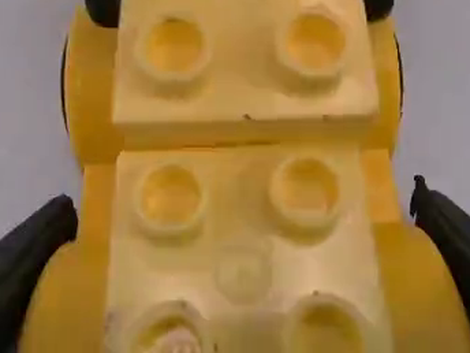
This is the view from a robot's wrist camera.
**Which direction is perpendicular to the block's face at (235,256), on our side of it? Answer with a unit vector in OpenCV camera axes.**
[0.00, -0.25, -0.97]

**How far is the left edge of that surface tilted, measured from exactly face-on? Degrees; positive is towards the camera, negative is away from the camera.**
0

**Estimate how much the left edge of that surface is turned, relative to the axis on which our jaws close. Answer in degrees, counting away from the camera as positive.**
-1

